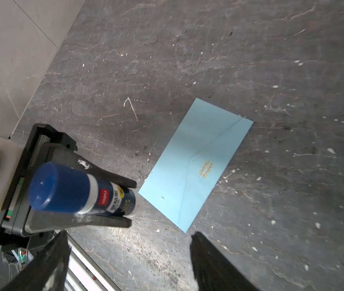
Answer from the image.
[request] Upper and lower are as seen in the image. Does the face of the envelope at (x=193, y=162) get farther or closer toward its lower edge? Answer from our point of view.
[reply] Closer.
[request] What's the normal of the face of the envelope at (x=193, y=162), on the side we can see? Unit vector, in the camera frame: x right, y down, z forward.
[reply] [-0.14, -0.27, -0.95]
